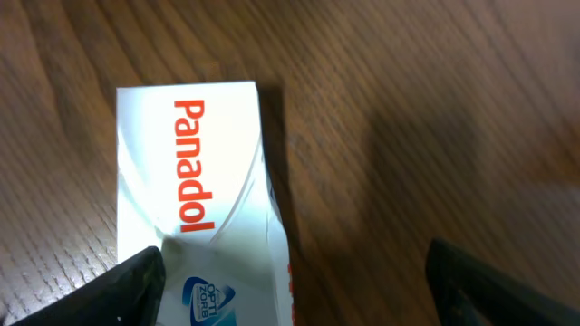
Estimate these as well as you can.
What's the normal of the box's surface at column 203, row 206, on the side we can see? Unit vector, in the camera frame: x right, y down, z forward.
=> [0.17, -0.14, -0.98]
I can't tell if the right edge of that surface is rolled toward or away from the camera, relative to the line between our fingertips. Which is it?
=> away from the camera
